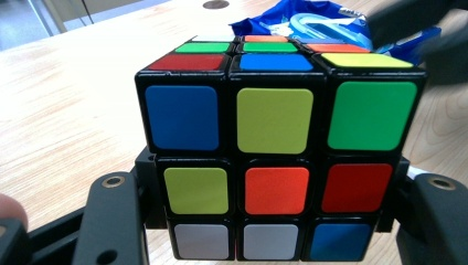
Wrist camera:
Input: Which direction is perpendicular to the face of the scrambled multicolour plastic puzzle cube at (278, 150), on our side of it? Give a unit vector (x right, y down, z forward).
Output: (-0.05, 0.41, -0.91)
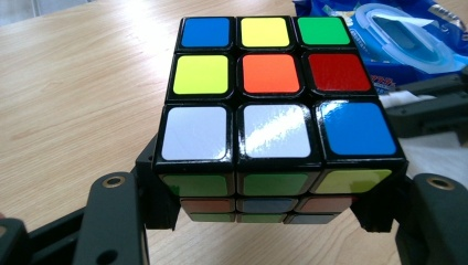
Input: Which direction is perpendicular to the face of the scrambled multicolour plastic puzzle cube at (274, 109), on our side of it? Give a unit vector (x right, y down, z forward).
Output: (-0.02, -0.48, -0.88)
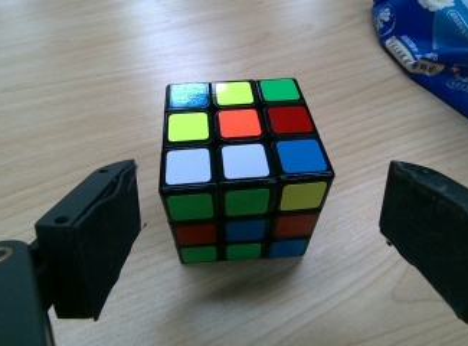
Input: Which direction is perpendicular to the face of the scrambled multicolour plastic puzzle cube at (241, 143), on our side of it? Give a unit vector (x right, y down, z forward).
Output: (0.01, -0.62, -0.79)
